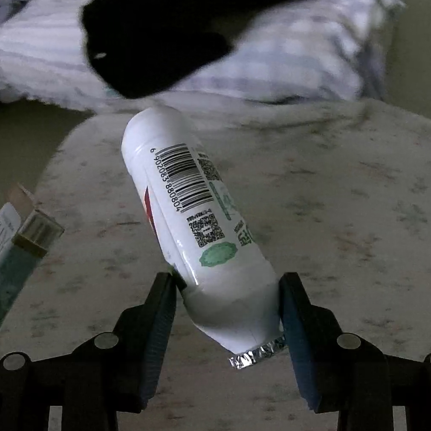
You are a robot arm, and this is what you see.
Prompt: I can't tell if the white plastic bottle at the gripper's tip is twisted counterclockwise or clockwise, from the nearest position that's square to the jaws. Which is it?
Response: counterclockwise

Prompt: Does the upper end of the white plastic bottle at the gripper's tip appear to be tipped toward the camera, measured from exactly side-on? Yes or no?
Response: no

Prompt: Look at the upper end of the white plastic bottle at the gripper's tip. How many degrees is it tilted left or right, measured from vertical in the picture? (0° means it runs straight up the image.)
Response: left by 26°

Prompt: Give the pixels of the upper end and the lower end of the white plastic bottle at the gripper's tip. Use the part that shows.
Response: x=146, y=108 and x=265, y=356

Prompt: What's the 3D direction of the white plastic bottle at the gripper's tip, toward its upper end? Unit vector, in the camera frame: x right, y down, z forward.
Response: x=-0.43, y=-0.86, z=0.26

